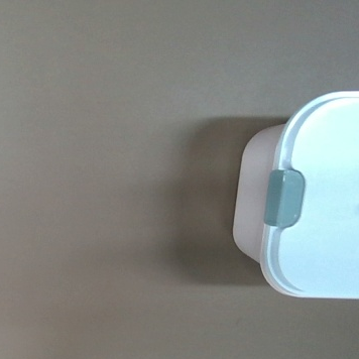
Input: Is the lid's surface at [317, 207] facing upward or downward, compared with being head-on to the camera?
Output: Down
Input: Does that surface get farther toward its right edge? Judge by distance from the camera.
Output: Yes
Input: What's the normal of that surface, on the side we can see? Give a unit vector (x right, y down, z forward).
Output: (0.35, 0.07, -0.94)
